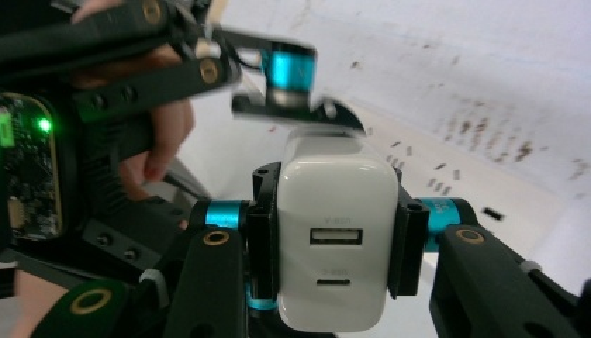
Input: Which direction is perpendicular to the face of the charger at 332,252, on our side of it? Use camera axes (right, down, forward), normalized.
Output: (-0.02, 0.26, -0.96)
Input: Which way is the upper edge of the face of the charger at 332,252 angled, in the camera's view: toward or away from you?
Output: toward
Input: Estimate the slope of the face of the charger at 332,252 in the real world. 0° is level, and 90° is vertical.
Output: 44 degrees
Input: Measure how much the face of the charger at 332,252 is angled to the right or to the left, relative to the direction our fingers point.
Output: 2 degrees left
